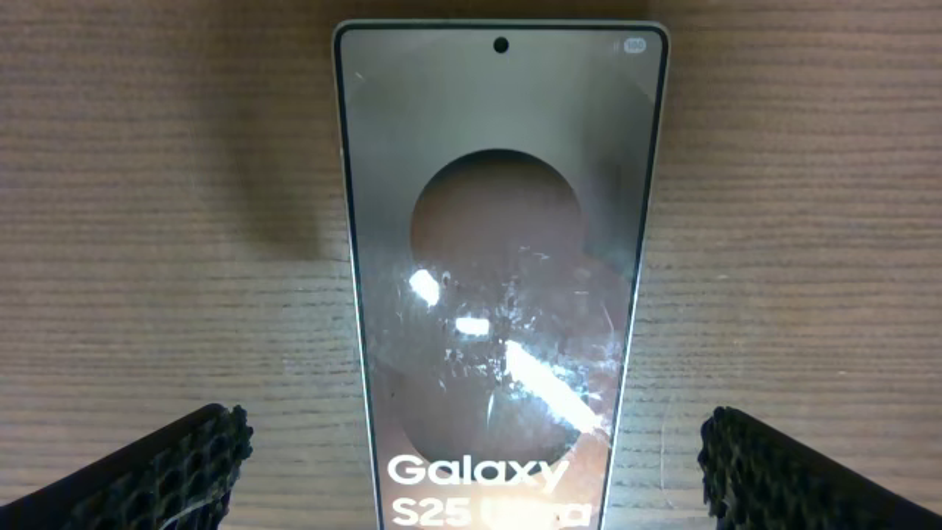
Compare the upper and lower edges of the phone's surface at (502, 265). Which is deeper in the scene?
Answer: Lower.
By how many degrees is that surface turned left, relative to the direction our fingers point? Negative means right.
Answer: 0
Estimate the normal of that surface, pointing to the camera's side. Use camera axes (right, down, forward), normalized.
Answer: [-0.02, 0.36, -0.93]
